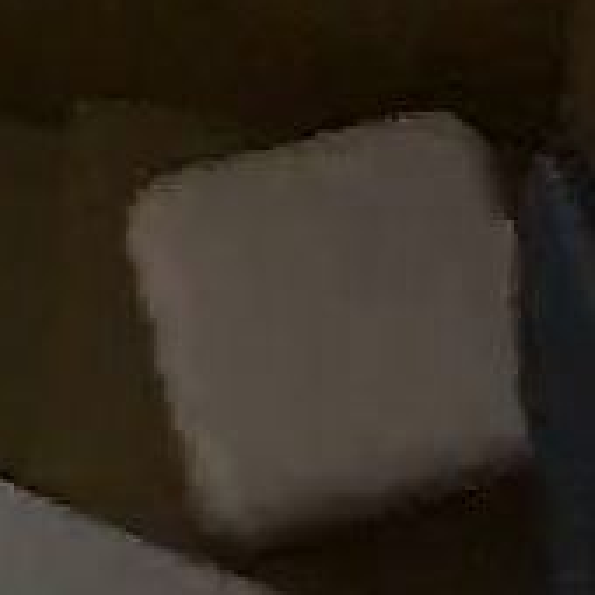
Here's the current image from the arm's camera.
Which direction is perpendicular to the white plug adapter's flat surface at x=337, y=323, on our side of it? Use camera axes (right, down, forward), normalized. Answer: [-0.01, -0.26, -0.97]
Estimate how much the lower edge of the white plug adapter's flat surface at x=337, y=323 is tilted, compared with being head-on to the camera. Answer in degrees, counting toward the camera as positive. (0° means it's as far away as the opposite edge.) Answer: 14
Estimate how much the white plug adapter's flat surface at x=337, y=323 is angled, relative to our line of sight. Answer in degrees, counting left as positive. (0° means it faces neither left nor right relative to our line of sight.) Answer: -1
